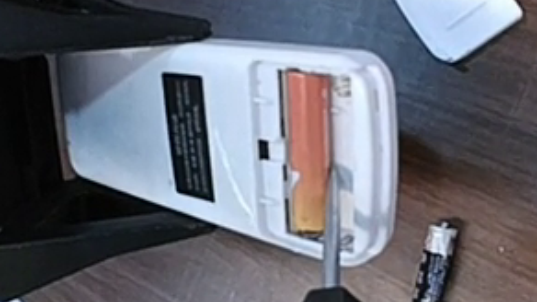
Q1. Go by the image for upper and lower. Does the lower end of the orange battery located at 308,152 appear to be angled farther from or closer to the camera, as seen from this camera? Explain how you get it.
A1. Ends: lower 310,235; upper 306,70
Axis, upper to lower (right, down, forward): (0.04, 0.95, 0.32)
Result: farther from the camera

